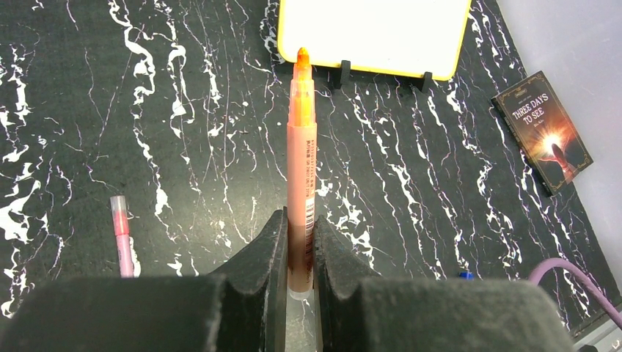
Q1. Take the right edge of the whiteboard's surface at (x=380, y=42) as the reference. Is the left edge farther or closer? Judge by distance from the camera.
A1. Closer

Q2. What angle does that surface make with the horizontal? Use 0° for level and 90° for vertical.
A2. 30°

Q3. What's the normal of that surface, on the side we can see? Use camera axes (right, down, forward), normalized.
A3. x=0.38, y=0.26, z=-0.89

